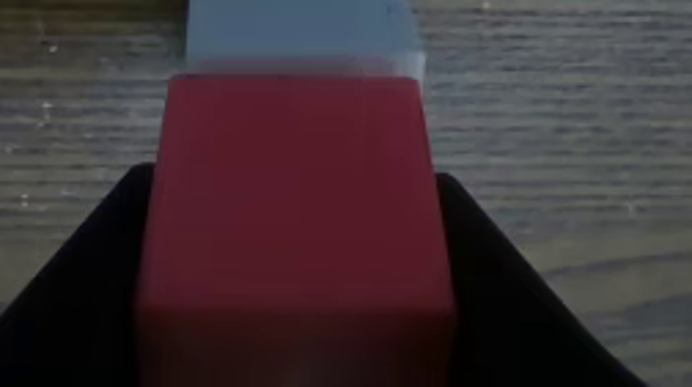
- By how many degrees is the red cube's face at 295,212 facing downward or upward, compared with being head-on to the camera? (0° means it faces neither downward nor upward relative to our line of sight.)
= 38° up
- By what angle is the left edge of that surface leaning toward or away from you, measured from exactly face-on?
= 2° toward
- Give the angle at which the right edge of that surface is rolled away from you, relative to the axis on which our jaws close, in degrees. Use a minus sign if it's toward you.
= 2
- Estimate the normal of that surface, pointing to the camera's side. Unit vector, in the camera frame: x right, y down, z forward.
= x=0.06, y=-0.63, z=-0.77
